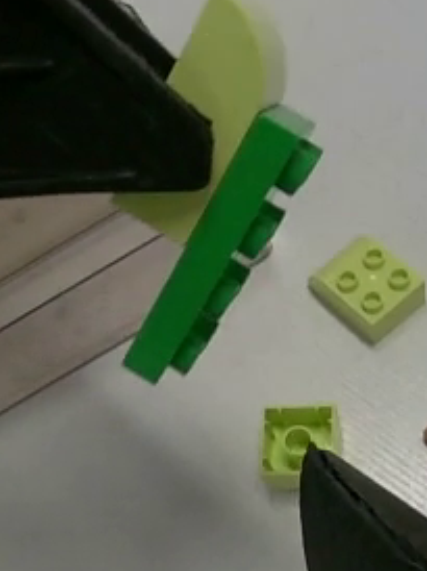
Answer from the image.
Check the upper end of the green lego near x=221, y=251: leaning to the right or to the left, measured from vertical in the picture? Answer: Right
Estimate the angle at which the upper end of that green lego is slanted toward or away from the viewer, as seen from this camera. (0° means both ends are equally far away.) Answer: 18 deg toward
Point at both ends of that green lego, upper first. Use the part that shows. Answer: x=295, y=111 and x=151, y=382
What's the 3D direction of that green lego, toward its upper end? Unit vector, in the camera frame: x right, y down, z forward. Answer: (0.45, -0.83, -0.34)
